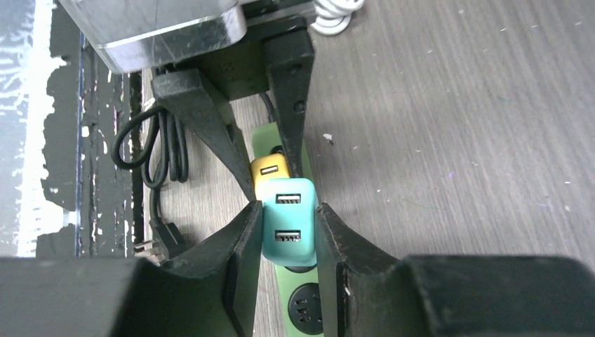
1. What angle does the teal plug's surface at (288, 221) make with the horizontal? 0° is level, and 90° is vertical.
3°
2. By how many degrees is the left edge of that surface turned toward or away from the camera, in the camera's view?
away from the camera by 6°
